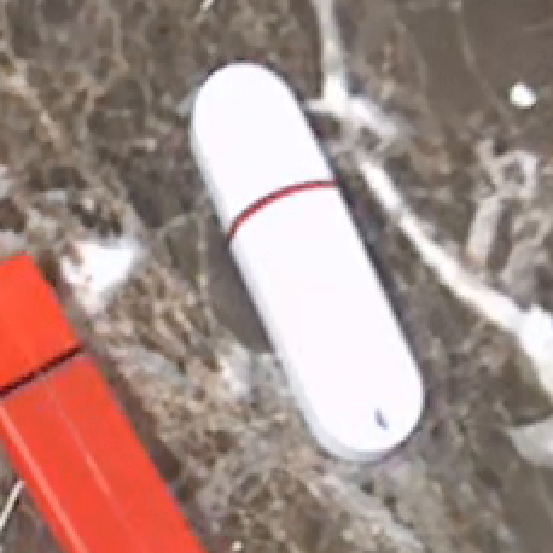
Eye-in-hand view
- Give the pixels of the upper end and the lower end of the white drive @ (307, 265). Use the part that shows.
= (224, 69) and (387, 454)
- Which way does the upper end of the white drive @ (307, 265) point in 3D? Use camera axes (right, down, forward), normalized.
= [-0.40, -0.87, 0.29]
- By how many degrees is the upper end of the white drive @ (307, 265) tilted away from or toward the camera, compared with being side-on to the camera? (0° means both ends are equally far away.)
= 17° away
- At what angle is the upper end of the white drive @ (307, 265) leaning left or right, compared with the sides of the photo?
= 23° left
